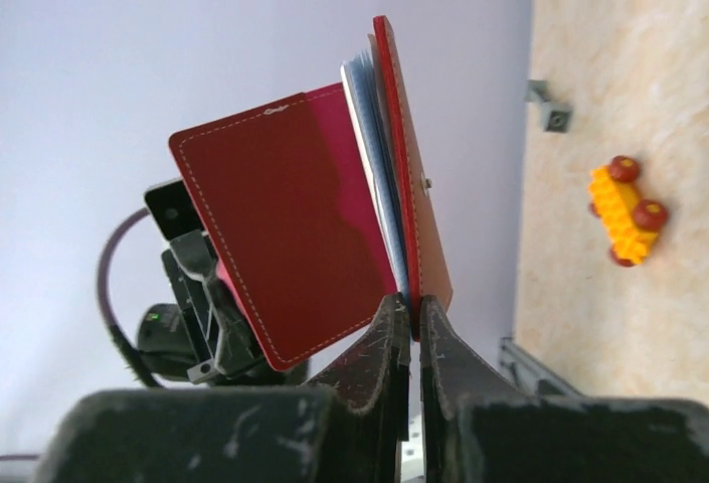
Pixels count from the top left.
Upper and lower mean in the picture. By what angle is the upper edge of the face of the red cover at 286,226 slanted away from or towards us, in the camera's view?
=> Towards by 6 degrees.
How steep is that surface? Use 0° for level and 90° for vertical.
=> 80 degrees.
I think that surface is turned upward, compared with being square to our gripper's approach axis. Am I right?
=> Yes.
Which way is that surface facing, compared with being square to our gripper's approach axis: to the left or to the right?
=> Right.
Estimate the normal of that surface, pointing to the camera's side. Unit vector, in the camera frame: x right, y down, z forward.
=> x=0.11, y=0.14, z=-0.98
